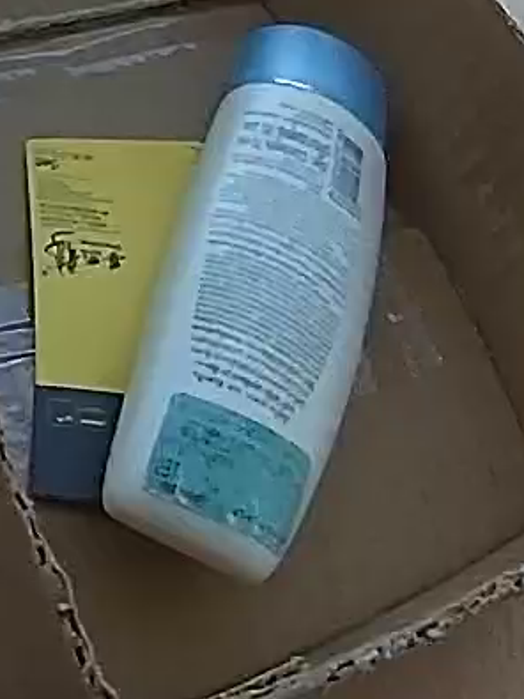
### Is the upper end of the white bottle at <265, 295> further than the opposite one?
Yes.

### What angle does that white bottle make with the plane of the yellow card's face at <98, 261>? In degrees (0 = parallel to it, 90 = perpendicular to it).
1°.

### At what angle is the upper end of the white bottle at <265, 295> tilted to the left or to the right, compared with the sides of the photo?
Right by 13°.

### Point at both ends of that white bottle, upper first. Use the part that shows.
<313, 26> and <187, 557>

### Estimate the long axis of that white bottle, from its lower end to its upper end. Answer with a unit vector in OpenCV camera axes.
x=0.22, y=-0.76, z=0.62

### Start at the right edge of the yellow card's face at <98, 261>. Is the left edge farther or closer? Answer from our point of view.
Closer.

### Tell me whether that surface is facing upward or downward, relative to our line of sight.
Up.

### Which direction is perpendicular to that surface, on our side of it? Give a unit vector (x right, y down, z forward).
x=0.35, y=-0.55, z=-0.76

